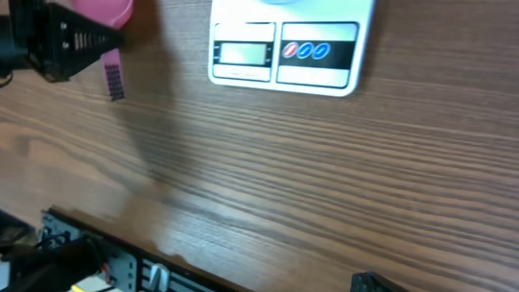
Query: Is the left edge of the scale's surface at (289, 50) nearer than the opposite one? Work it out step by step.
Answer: Normal (right, down, forward): x=-0.38, y=0.22, z=-0.90
Result: no
